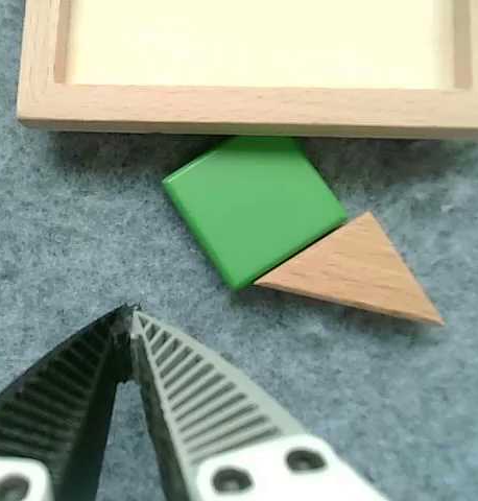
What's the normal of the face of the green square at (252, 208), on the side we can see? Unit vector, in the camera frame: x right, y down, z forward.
[0.09, -0.08, -0.99]

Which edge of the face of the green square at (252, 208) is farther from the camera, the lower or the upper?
upper

